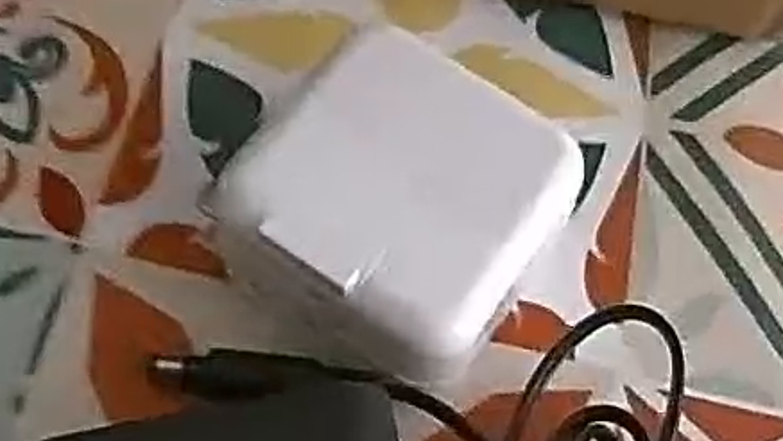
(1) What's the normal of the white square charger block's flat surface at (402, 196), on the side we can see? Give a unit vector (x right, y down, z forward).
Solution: [0.10, -0.43, -0.90]
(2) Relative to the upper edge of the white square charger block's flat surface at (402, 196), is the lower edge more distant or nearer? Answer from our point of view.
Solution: nearer
